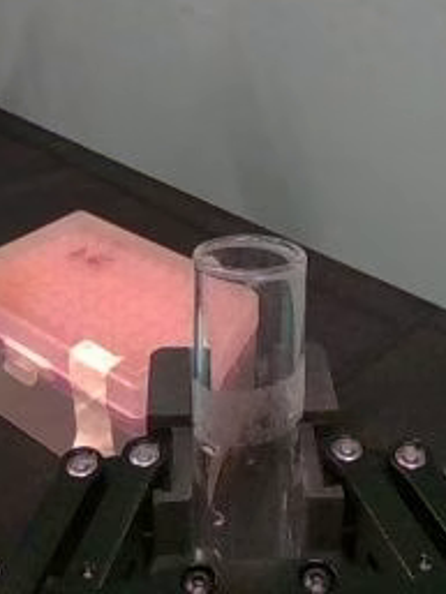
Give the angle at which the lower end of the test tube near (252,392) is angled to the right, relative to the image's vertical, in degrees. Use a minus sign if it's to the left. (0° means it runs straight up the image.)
-3

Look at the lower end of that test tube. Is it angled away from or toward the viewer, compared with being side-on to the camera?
away

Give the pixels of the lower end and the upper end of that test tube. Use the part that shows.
(243,565) and (260,236)

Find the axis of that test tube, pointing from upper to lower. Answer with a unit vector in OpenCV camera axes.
x=-0.05, y=0.96, z=0.28

